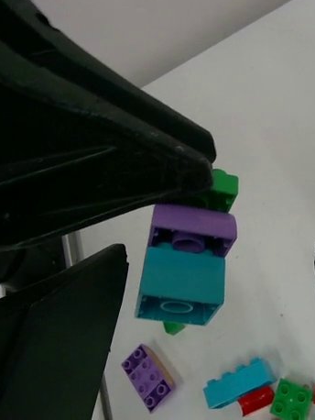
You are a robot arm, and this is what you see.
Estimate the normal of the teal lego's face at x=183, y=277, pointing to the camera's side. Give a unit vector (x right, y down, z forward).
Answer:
(0.05, -0.44, -0.90)
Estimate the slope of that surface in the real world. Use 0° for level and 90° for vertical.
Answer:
32 degrees
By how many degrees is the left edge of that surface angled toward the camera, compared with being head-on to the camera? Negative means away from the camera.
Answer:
7
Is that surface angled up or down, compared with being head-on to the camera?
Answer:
Up
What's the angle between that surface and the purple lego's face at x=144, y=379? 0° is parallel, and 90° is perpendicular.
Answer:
29 degrees
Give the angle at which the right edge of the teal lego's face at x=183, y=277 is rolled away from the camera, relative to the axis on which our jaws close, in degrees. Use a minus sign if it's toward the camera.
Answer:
14
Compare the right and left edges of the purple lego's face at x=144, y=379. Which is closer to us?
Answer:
Right
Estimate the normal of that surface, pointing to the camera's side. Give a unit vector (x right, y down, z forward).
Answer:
(-0.44, -0.48, -0.76)
